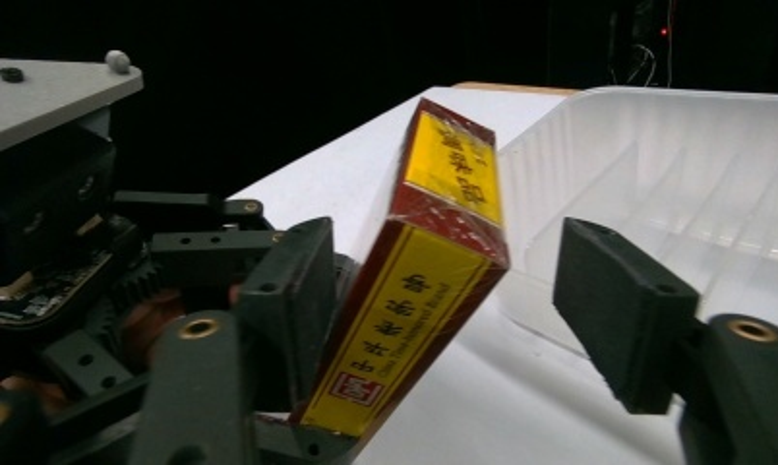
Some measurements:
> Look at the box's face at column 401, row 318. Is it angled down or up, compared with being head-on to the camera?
down
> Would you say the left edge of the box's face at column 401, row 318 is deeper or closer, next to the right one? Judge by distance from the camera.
deeper
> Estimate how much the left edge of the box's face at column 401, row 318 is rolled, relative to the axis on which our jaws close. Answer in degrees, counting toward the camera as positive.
-6
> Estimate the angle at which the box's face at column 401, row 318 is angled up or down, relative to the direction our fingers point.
down by 18°
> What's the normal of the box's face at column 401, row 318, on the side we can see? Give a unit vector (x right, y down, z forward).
x=-0.15, y=0.57, z=-0.81
